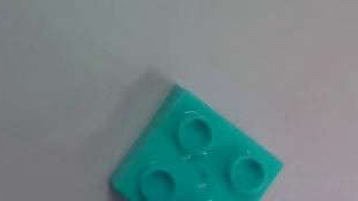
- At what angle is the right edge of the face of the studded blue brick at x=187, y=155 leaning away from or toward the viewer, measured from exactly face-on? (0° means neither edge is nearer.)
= away from the viewer by 7 degrees
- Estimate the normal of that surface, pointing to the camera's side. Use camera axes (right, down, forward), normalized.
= x=0.11, y=0.06, z=-0.99
